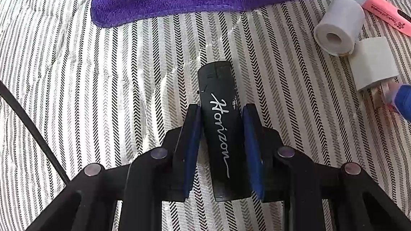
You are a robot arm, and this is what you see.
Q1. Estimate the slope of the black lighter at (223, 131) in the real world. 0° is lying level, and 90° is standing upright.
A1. 3°

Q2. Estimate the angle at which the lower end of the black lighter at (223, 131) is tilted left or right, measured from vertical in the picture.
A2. 7° right

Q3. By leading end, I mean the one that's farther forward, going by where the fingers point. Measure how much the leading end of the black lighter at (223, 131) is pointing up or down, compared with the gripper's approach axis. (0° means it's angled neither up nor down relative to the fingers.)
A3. 49° up

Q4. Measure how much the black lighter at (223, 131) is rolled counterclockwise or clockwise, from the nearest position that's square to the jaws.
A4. 9° counterclockwise

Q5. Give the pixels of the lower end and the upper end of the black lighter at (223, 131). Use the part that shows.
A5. (232, 200) and (214, 62)

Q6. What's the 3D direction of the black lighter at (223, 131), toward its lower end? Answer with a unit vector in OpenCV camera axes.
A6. [0.10, 0.98, -0.18]

